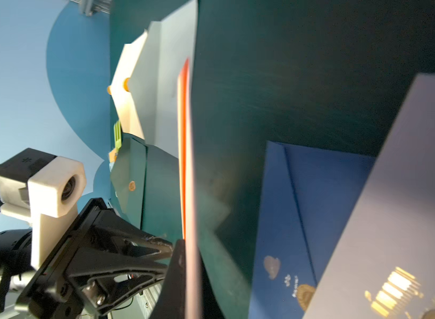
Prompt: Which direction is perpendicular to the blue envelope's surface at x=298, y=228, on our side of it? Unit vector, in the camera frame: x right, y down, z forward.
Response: [-0.70, 0.07, -0.72]

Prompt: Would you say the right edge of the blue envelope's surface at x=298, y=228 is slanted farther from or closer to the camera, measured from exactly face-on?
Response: closer

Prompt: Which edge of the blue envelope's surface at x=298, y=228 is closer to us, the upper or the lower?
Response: upper

